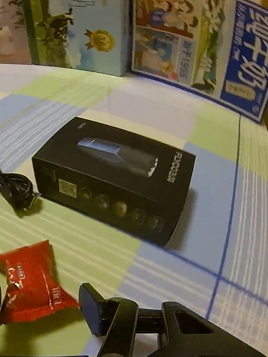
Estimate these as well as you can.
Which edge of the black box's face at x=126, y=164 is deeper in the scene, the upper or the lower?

the upper edge

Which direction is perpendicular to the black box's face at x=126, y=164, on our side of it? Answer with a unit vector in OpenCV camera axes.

x=0.17, y=-0.71, z=-0.68

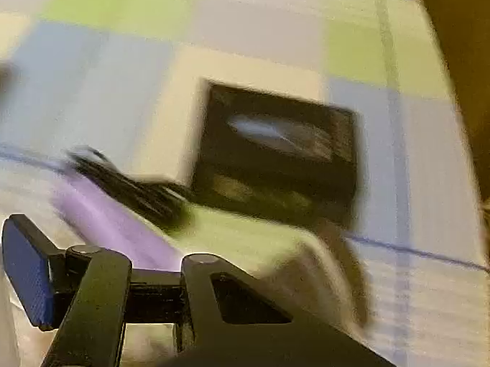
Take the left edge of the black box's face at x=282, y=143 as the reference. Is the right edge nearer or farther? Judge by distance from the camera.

farther

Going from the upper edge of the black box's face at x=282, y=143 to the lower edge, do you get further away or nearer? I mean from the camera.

nearer

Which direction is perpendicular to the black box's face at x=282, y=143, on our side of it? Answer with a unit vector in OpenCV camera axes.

x=0.22, y=-0.61, z=-0.77

